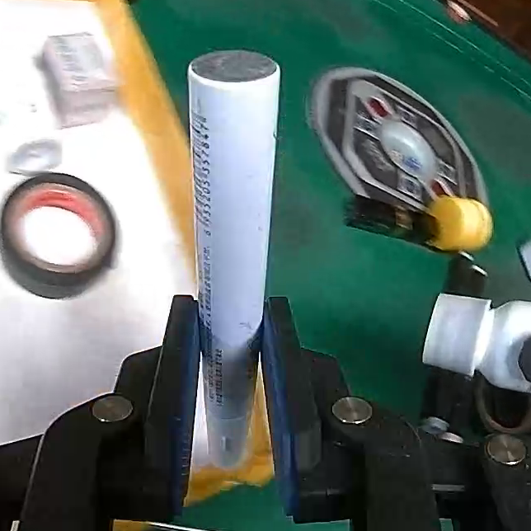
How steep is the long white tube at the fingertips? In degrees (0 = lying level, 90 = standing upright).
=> 57 degrees.
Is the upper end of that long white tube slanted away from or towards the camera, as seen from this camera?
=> Towards.
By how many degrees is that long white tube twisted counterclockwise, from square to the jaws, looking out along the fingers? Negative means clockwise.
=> 1
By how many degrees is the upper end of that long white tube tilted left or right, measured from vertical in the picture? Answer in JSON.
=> {"direction": "none", "degrees": 0}
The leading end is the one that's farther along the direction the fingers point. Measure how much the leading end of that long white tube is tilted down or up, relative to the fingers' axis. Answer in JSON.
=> {"direction": "down", "degrees": 75}
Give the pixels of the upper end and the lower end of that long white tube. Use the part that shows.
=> (228, 50) and (229, 467)
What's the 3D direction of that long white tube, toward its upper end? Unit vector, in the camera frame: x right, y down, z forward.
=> [0.04, -0.76, -0.64]
